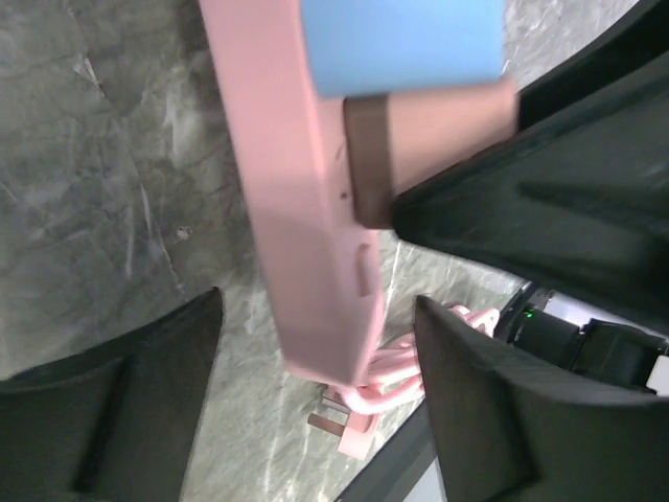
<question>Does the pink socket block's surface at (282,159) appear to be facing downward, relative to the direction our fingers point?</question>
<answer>no</answer>
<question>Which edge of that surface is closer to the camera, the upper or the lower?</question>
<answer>upper</answer>
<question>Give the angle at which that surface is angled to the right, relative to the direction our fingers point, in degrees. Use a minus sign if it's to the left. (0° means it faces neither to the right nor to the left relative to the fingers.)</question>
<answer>-19</answer>
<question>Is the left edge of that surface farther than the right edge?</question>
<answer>yes</answer>
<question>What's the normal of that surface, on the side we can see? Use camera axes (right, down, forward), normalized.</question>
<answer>[-0.32, 0.46, -0.83]</answer>
